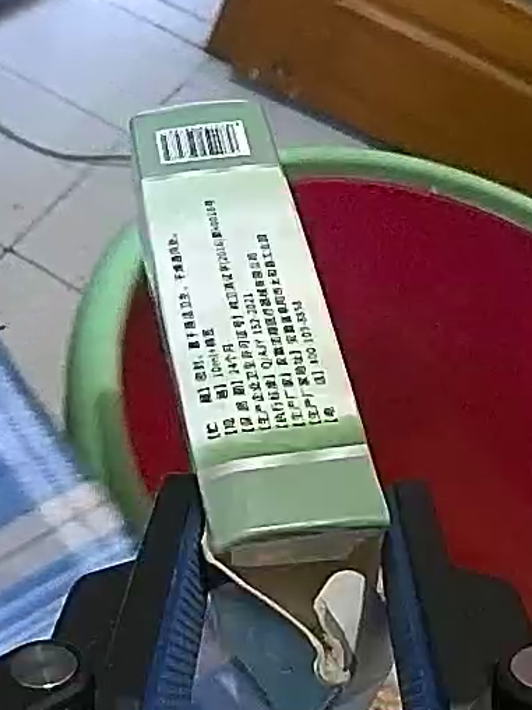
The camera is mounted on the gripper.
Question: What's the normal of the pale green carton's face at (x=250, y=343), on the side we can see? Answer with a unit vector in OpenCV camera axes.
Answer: (0.06, -0.52, -0.85)

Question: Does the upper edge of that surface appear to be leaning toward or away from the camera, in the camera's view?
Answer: away

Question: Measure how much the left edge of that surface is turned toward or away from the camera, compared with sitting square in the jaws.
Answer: toward by 5°

